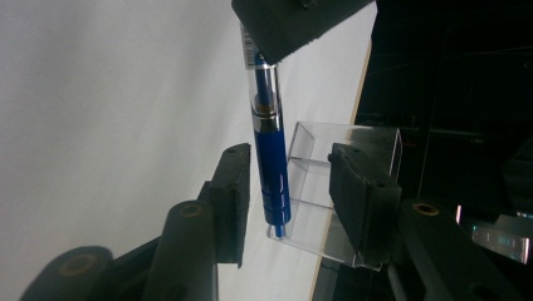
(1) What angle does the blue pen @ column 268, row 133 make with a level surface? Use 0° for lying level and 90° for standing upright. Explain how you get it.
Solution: Ends: upper column 254, row 25; lower column 282, row 236
Axis, lower to upper (right, down, forward): x=-0.13, y=-0.92, z=-0.36
Up: x=0.84, y=0.13, z=-0.52
Result: 2 degrees
